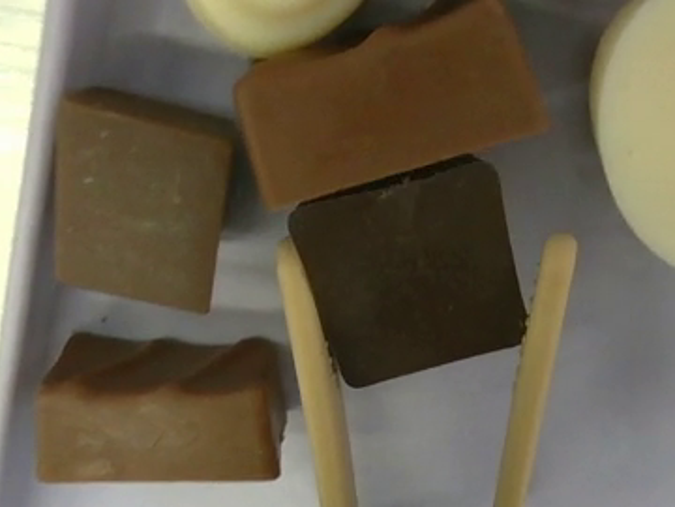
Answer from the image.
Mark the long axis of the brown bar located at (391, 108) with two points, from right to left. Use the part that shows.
(539, 73) and (245, 142)
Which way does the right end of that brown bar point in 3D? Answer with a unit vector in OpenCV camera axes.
x=0.97, y=-0.23, z=-0.11
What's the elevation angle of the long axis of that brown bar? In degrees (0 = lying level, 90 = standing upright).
1°
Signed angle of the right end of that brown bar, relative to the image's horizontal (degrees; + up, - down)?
13
